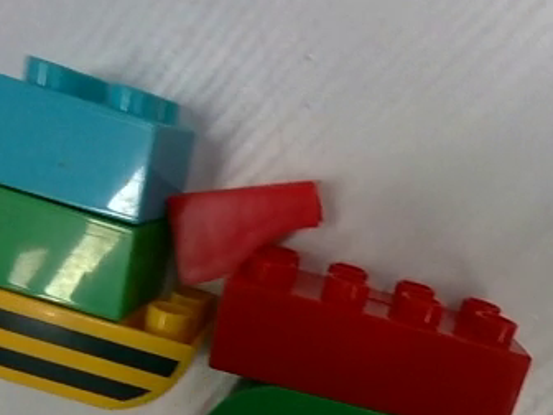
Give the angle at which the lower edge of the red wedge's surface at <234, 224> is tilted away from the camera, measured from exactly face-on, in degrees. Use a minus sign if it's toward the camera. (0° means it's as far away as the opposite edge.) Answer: 8
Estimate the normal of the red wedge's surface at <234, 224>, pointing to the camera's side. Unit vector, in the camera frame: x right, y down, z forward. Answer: [0.01, 0.11, -0.99]
